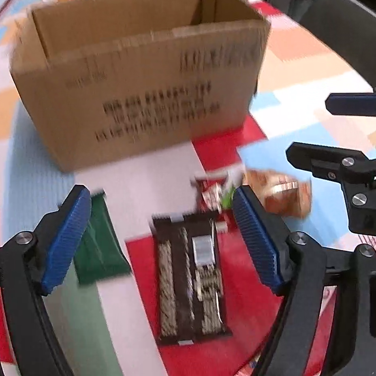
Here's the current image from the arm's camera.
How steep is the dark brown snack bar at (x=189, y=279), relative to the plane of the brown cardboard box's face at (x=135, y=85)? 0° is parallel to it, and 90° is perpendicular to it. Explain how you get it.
Ends: upper (x=183, y=214); lower (x=195, y=343)
Axis, lower to upper (right, down, forward): [-0.11, -0.91, 0.40]
Other normal: [0.34, 0.85, -0.39]
Result: 76 deg.
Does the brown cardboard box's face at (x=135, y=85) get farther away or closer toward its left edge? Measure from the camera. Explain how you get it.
Normal (right, down, forward): [0.34, 0.85, -0.39]
Result: Closer.
